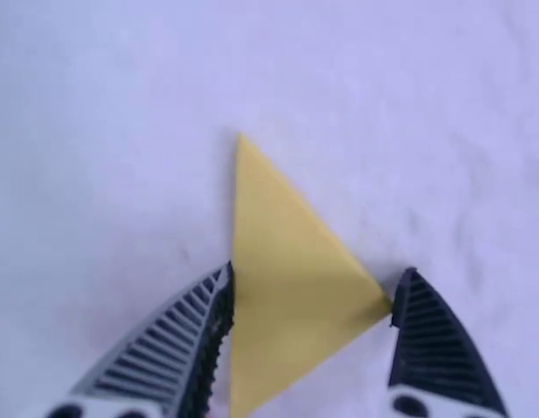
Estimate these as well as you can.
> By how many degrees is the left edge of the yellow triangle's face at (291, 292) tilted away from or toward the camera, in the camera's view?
5 degrees away
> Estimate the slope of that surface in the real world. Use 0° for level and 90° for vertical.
3 degrees
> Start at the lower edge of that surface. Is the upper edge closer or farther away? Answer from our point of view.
closer
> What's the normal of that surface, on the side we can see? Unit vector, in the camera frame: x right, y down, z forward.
x=-0.13, y=0.27, z=-0.95
